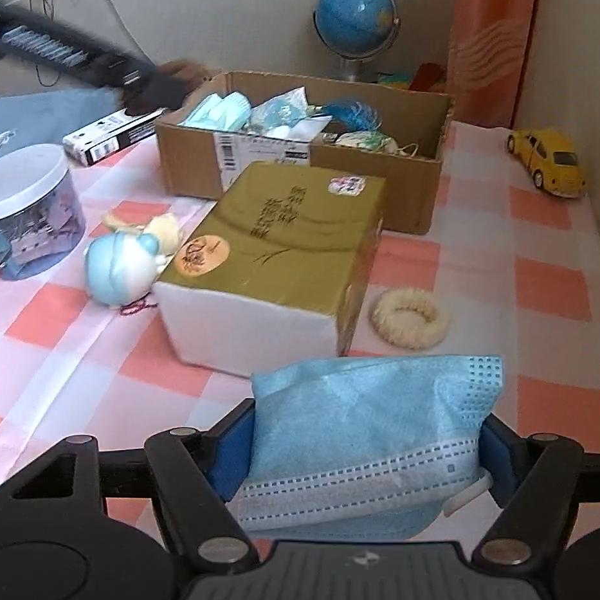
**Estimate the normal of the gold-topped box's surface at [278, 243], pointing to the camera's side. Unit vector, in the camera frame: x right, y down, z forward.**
x=-0.04, y=-0.71, z=-0.70

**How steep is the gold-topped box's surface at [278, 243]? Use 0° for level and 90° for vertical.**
2°

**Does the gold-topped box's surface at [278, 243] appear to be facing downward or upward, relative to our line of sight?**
up

